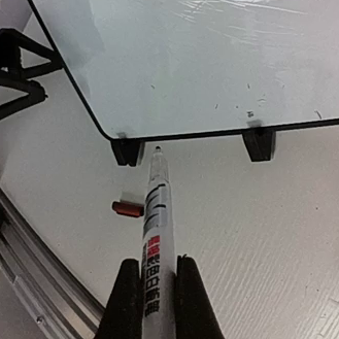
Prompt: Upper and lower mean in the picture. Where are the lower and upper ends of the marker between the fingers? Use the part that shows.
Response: (158, 338) and (160, 147)

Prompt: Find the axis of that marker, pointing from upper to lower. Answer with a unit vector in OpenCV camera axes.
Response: [0.02, 0.49, -0.87]

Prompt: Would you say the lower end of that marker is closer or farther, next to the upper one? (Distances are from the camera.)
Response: Closer.

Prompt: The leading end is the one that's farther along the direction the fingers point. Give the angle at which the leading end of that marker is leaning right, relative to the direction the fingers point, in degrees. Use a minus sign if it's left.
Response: 0

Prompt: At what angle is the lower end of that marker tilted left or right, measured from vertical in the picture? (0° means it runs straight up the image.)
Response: 0°.

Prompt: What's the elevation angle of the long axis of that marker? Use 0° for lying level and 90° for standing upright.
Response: 37°.

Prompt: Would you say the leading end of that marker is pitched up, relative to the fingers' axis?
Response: Nope.

